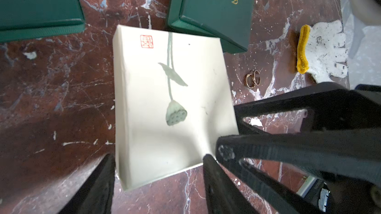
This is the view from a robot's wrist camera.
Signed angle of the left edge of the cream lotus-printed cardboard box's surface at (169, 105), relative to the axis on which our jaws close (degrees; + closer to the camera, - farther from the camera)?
25
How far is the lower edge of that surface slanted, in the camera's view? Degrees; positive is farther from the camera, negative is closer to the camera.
-3
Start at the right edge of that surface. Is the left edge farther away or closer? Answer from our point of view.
closer
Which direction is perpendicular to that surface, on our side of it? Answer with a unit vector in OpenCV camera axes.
x=0.58, y=-0.05, z=-0.81
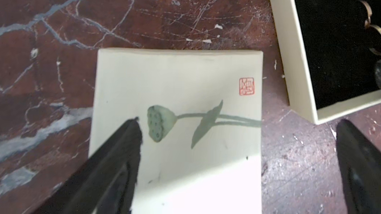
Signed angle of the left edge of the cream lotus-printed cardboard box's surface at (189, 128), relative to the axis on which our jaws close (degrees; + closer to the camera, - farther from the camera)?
14
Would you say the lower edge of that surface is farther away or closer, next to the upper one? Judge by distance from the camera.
farther away
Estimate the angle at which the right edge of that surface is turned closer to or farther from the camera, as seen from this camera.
4° farther from the camera
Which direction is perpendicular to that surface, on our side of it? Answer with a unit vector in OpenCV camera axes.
x=0.06, y=0.22, z=-0.97
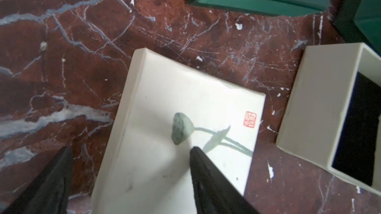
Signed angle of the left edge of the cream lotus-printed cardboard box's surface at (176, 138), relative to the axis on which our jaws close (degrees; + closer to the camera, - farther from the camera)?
15
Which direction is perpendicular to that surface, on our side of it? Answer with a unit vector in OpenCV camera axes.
x=0.54, y=0.21, z=-0.82
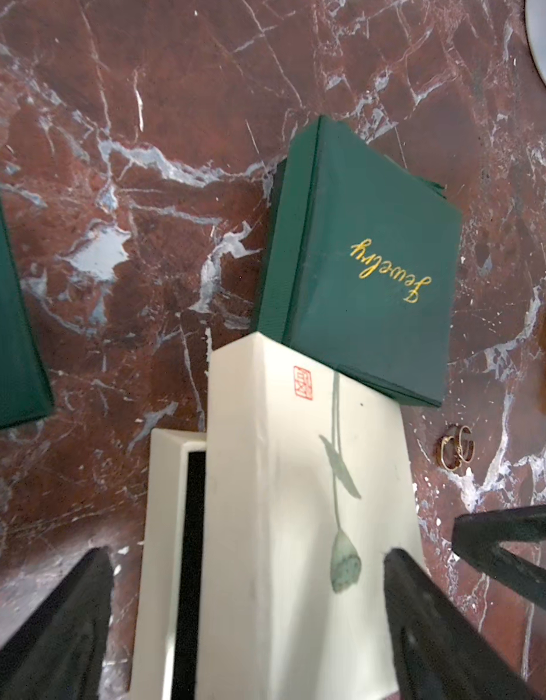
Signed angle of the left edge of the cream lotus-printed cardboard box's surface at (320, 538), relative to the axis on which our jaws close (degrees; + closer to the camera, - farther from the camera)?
46
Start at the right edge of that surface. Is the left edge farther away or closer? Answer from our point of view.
closer
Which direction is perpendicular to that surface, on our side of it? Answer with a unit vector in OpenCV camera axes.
x=0.75, y=-0.25, z=-0.61
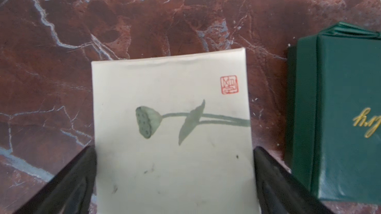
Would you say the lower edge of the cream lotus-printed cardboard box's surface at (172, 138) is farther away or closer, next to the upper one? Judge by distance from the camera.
farther away
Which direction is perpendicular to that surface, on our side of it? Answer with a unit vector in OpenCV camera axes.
x=0.03, y=0.16, z=-0.99
